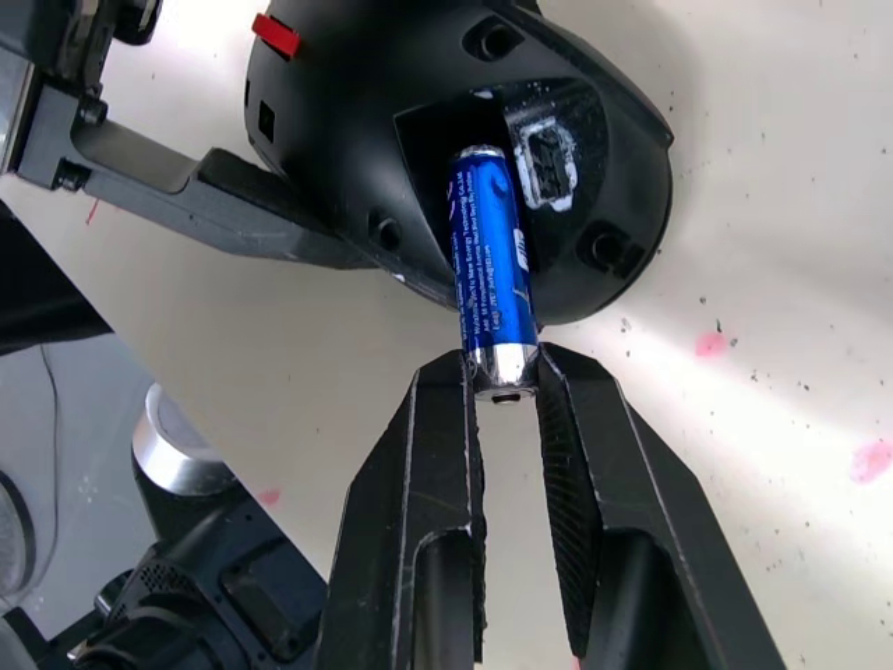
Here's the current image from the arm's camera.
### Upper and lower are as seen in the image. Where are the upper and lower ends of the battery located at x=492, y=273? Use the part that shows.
x=475, y=146 and x=507, y=397

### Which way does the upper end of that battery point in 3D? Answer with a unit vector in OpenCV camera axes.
(-0.10, -0.97, 0.23)

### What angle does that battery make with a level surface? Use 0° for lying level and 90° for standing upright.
15 degrees

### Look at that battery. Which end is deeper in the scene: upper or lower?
upper

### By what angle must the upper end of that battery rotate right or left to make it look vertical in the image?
turn it right by 7 degrees

